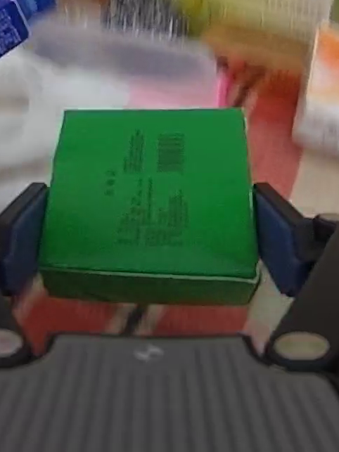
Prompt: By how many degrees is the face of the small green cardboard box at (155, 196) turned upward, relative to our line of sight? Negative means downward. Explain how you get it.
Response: Normal (right, down, forward): (-0.02, -0.48, -0.88)
Result: 32

